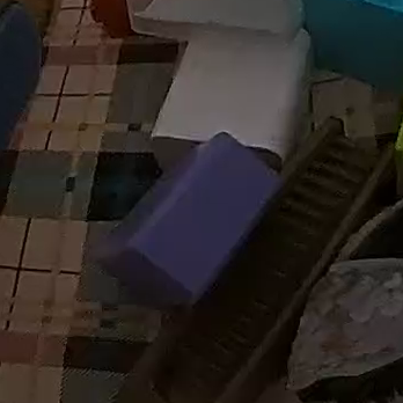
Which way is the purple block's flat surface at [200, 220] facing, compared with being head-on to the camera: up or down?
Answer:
up
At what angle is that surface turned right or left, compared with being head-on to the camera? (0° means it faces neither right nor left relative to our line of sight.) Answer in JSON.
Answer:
{"direction": "right", "degrees": 18}
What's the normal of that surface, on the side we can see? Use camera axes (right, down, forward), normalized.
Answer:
x=0.31, y=-0.16, z=-0.94
